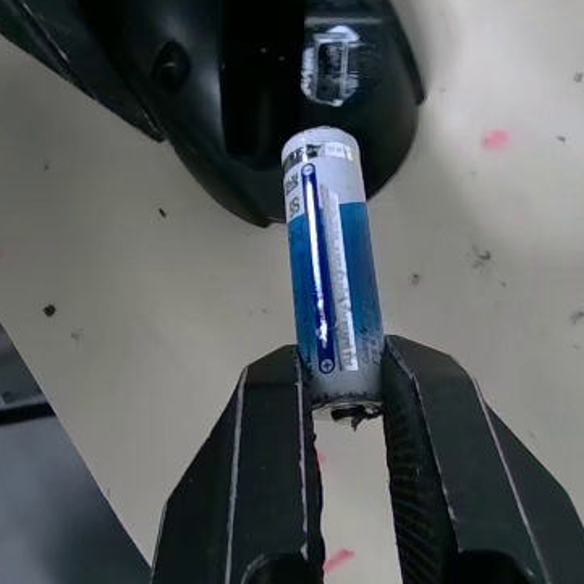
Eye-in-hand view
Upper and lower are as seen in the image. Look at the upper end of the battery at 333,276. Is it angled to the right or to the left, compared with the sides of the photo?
Left.
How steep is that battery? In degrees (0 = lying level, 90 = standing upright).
20 degrees.
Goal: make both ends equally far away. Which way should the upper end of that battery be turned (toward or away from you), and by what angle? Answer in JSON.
{"turn": "toward", "degrees": 36}
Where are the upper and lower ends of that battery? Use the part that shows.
312,128 and 353,420
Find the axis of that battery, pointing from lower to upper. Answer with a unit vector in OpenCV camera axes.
[-0.08, -0.83, 0.55]
